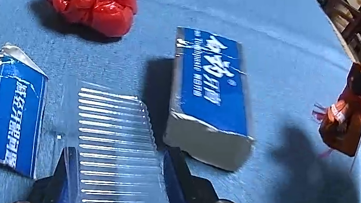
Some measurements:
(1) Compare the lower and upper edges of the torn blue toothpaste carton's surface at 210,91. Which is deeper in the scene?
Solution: Upper.
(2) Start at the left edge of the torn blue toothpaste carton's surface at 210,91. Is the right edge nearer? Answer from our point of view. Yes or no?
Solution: No.
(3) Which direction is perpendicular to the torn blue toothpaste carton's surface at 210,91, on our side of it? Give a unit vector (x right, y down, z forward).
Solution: x=0.33, y=-0.56, z=-0.76
